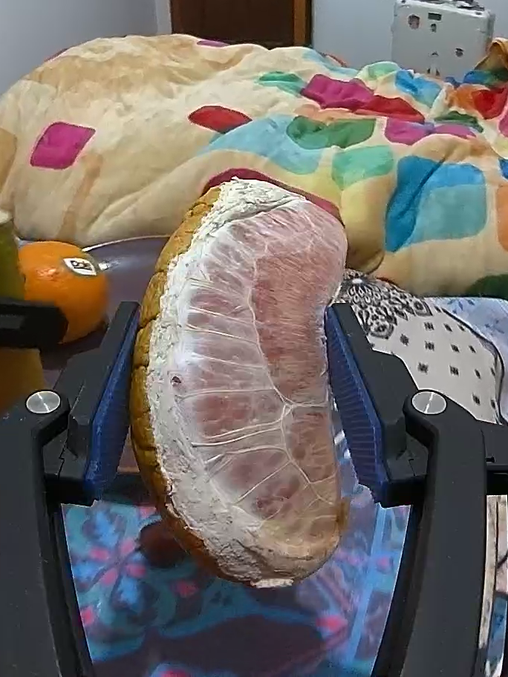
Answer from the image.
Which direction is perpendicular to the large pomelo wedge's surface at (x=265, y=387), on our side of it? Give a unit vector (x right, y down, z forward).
[0.52, -0.31, -0.79]
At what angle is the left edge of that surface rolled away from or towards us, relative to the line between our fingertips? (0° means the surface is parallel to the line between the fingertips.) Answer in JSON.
{"direction": "towards", "degrees": 29}
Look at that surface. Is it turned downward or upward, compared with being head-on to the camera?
Up
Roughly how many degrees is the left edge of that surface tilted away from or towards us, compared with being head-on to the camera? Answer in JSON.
{"direction": "towards", "degrees": 34}
